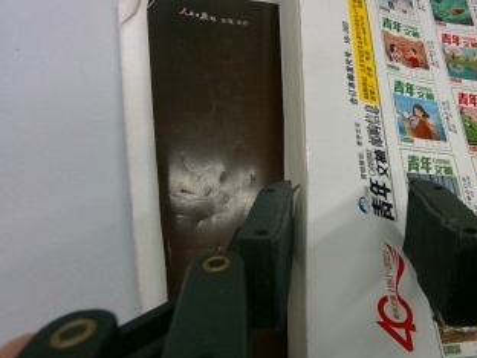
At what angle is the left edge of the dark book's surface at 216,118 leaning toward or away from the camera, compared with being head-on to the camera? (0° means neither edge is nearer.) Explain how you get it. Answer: Normal (right, down, forward): x=0.14, y=-0.42, z=-0.90
Result: 7° toward
